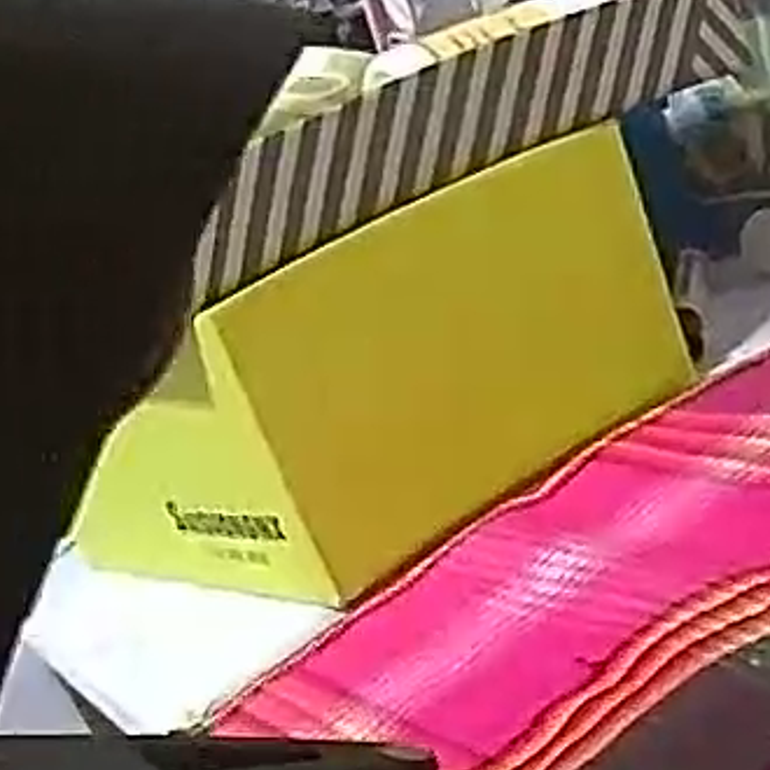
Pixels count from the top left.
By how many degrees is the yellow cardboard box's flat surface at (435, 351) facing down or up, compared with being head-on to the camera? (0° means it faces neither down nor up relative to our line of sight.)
Up by 1 deg.

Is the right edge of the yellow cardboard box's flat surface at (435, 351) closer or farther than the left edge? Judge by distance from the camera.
Farther.

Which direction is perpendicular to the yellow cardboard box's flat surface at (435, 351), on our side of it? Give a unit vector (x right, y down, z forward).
(0.45, -0.01, -0.89)

